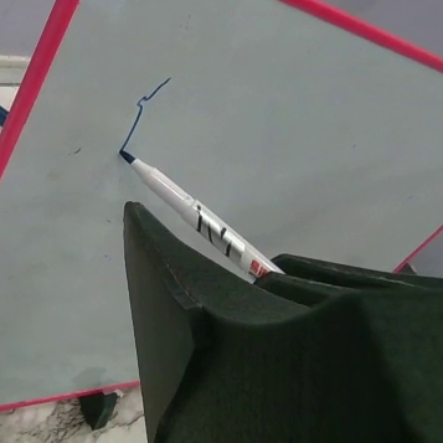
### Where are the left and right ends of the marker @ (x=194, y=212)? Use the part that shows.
(x=120, y=150) and (x=274, y=281)

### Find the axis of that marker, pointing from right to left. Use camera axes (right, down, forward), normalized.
(-0.76, -0.65, -0.09)

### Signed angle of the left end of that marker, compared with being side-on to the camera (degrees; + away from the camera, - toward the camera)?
-2

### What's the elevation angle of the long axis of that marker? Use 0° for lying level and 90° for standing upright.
11 degrees

